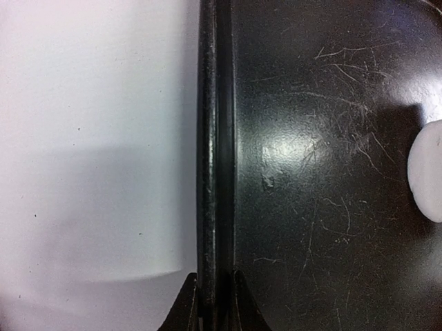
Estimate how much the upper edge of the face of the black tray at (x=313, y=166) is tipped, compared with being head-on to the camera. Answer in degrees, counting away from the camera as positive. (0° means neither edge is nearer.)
1
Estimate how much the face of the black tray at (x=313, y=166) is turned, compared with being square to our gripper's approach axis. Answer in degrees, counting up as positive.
27
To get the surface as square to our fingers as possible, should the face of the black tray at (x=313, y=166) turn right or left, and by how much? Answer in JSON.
{"turn": "right", "degrees": 1}
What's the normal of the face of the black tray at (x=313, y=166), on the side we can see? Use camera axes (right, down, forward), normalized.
(0.01, -0.02, -1.00)
